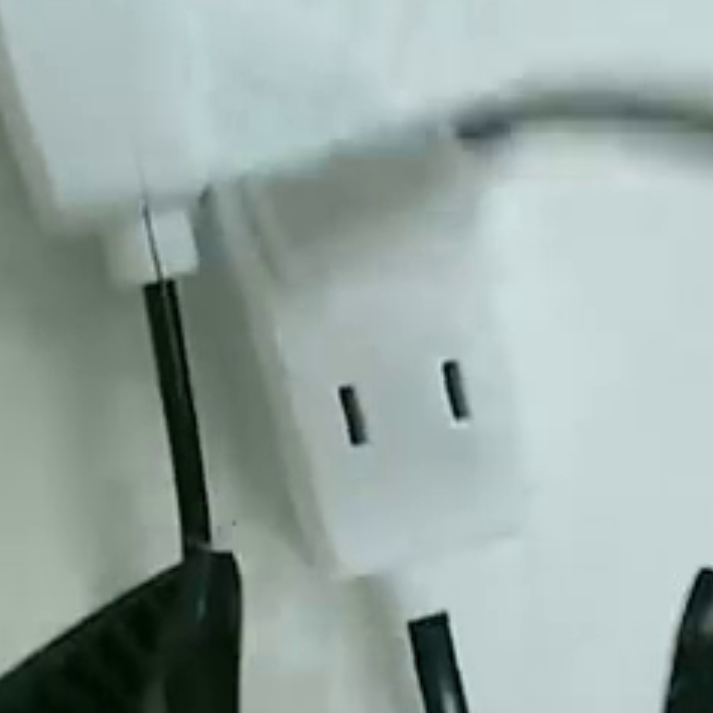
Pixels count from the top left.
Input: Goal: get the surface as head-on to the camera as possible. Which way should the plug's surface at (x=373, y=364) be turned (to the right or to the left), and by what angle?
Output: Turn it 12 degrees to the left.
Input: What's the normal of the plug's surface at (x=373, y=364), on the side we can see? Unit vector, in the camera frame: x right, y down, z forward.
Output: x=0.20, y=-0.03, z=-0.98
